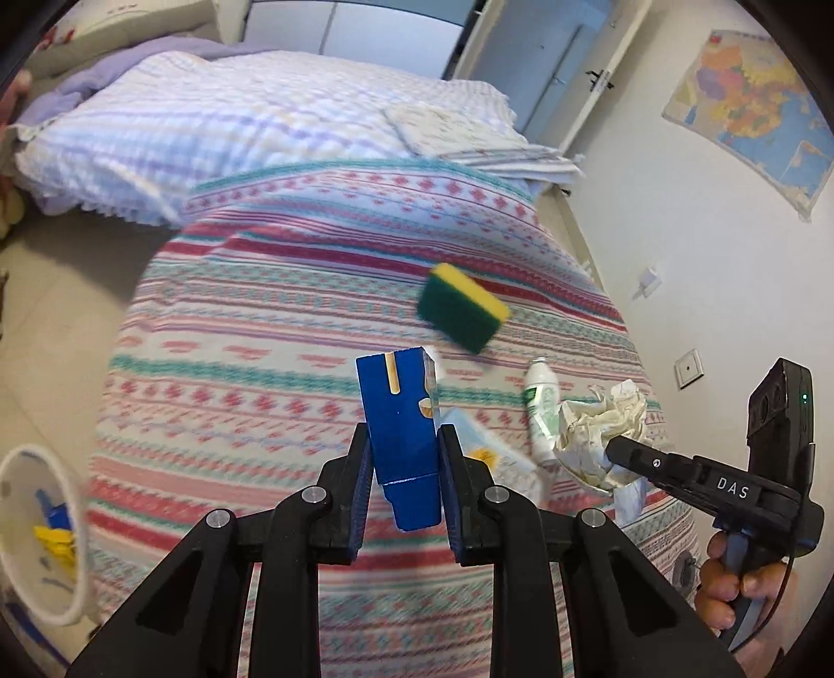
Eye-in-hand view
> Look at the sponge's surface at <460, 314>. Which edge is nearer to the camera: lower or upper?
The upper edge
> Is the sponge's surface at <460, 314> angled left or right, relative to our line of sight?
Left
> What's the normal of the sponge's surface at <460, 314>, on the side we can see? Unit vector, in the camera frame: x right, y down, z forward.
x=-0.50, y=0.58, z=-0.64
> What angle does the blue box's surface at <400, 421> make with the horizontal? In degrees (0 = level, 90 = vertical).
36 degrees
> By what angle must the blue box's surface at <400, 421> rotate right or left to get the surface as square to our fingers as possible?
0 degrees
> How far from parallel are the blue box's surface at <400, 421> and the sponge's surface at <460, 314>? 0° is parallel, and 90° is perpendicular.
55 degrees
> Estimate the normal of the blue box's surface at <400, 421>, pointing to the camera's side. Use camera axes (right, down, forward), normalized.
x=0.04, y=-0.09, z=-0.99
